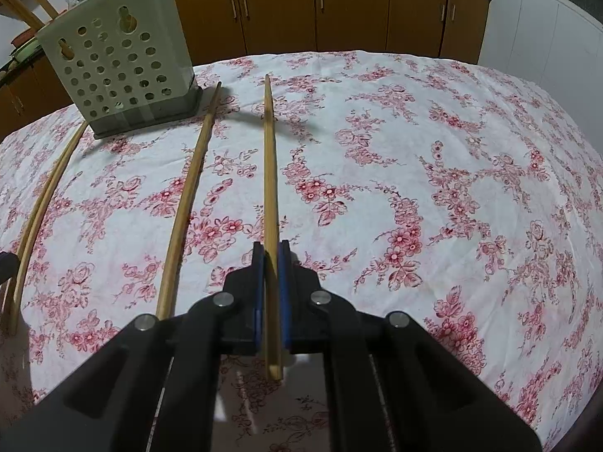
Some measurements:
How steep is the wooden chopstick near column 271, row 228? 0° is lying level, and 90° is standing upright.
1°.
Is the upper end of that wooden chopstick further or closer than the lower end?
Further.
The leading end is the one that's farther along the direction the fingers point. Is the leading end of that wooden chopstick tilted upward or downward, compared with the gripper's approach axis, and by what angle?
Up by 35°.
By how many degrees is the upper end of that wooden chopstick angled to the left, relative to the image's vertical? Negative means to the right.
1
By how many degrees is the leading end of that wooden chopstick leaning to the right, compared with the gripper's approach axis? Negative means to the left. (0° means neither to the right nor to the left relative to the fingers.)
-1
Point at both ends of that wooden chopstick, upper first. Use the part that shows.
column 268, row 75 and column 273, row 380
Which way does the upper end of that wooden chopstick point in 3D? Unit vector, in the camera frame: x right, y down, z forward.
(-0.09, -0.85, 0.52)
